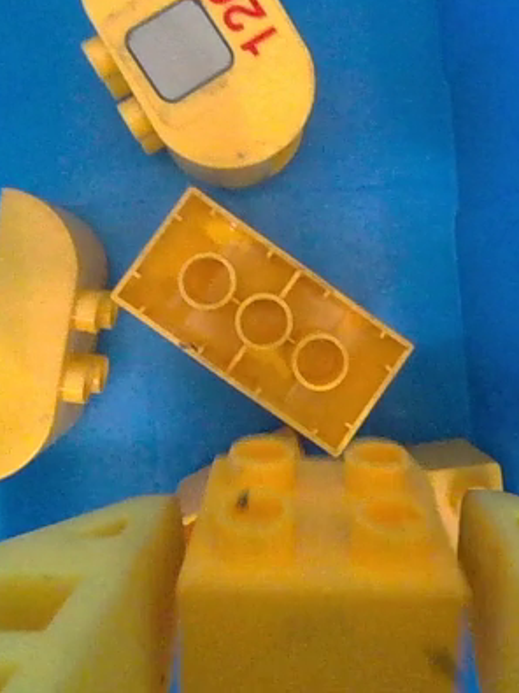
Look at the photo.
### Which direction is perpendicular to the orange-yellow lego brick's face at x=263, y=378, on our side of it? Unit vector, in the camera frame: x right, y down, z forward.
x=0.00, y=-0.01, z=-1.00

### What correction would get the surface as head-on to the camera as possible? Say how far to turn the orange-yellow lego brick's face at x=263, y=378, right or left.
0 deg

